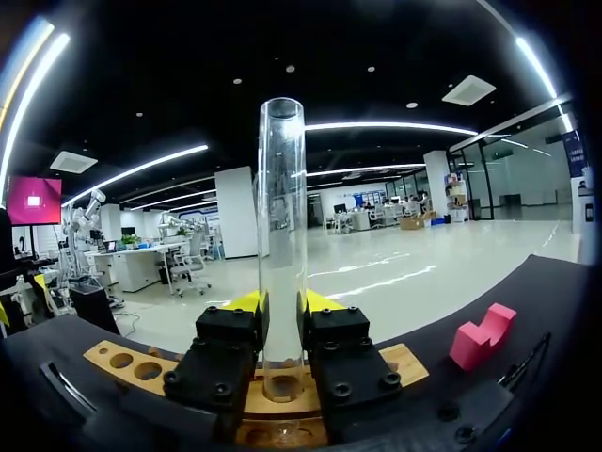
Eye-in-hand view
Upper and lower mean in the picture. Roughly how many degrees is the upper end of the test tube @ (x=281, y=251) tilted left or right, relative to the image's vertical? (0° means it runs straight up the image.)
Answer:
0°
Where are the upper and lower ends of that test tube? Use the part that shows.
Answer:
(x=282, y=98) and (x=283, y=401)
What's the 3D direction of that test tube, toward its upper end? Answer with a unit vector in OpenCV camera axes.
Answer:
x=-0.01, y=-1.00, z=0.05
